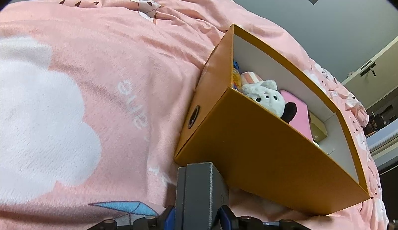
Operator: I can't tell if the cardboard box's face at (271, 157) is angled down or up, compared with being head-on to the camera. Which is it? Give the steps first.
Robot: Normal (right, down, forward): x=-0.17, y=0.66, z=-0.74
Result: down
